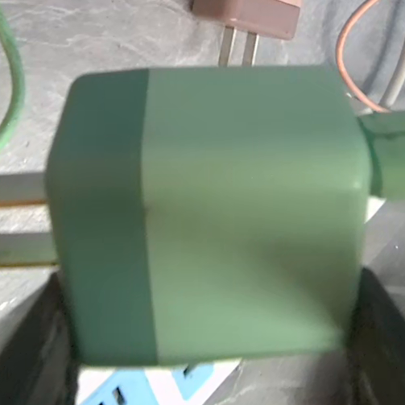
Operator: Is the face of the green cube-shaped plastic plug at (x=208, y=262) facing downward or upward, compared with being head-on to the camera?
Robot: downward
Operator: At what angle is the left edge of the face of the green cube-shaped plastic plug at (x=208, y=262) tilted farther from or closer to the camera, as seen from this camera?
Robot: closer to the camera by 5°
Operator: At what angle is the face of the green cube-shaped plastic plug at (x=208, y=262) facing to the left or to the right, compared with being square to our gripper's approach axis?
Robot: to the right by 3°
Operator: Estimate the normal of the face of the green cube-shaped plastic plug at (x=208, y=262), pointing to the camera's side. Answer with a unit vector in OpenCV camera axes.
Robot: (0.05, 0.69, -0.73)
